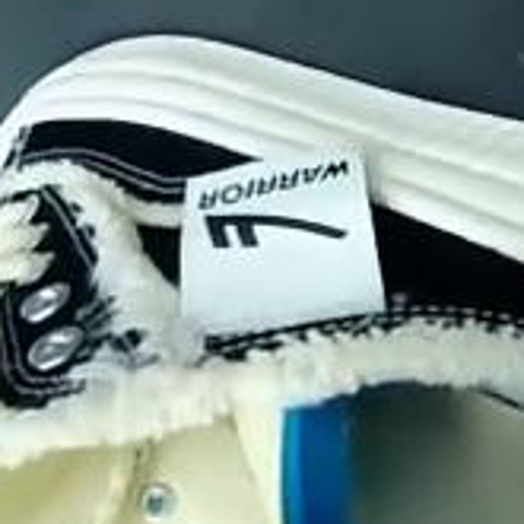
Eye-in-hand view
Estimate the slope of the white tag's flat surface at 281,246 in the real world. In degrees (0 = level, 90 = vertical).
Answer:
73 deg
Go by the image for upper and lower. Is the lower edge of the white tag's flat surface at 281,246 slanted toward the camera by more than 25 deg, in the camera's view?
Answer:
Yep
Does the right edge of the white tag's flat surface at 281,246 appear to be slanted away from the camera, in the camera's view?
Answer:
Nope
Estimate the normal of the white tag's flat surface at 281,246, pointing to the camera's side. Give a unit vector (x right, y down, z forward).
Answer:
[-0.30, -0.53, -0.79]
